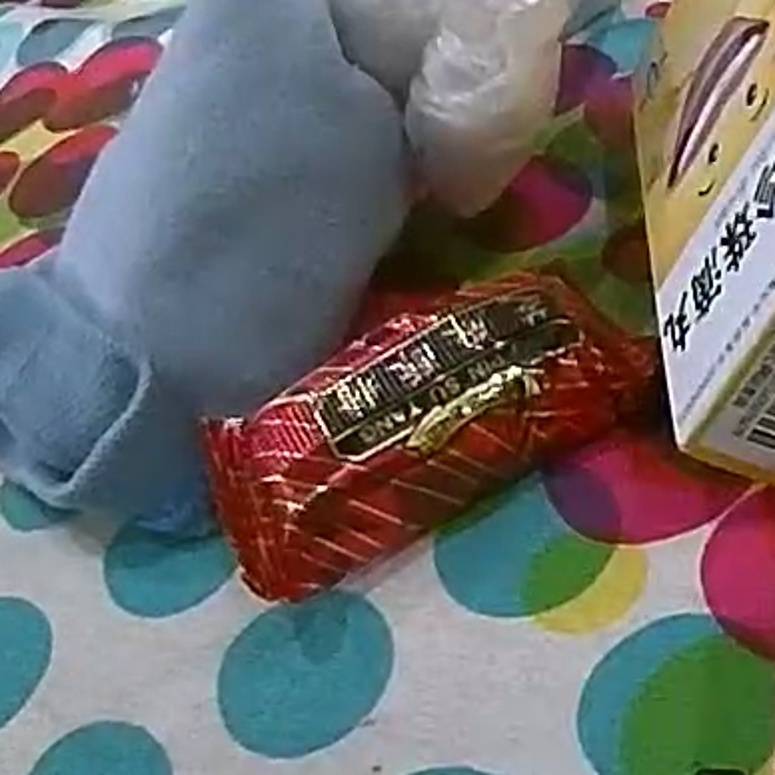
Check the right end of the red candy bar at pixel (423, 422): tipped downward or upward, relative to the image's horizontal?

up

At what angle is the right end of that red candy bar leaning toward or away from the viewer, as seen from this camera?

away by 6 degrees

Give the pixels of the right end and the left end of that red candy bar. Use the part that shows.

(631, 312) and (220, 539)

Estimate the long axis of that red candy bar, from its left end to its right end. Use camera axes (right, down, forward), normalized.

x=0.88, y=-0.46, z=0.09

